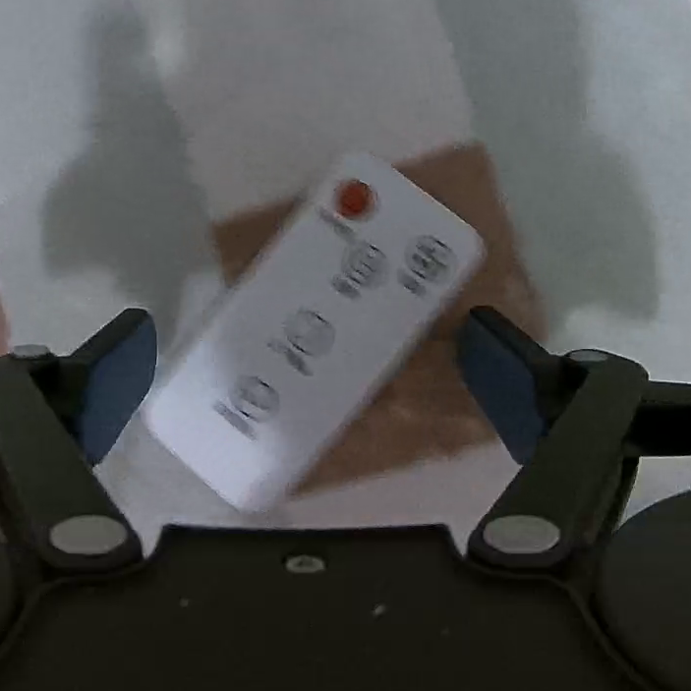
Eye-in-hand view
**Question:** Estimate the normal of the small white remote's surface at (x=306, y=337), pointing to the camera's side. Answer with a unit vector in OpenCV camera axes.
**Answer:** x=-0.11, y=0.07, z=-0.99

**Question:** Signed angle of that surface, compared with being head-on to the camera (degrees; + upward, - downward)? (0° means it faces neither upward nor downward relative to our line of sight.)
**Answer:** -3

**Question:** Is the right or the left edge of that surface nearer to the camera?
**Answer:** Right.

